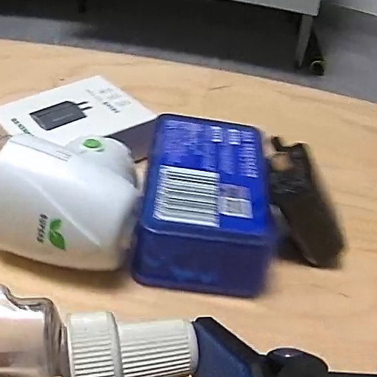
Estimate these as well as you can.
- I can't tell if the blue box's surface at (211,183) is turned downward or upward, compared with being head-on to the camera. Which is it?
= up
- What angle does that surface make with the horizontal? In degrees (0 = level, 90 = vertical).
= 1°
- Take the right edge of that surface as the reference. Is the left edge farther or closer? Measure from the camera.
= closer
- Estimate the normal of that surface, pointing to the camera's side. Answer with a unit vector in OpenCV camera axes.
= x=0.13, y=-0.76, z=-0.63
